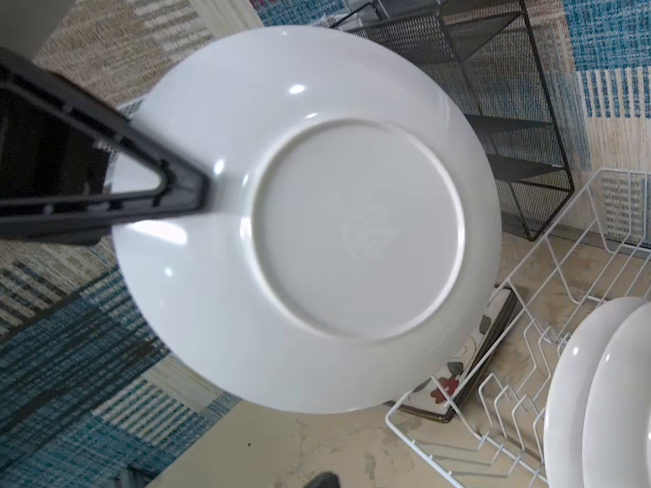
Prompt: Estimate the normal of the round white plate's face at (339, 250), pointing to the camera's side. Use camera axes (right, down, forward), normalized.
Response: (0.08, 0.01, -1.00)

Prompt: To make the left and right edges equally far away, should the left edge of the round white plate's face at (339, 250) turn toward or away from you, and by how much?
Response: Turn it away from me by 6°

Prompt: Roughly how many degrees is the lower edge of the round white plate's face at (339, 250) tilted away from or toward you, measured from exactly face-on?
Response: Away by 1°

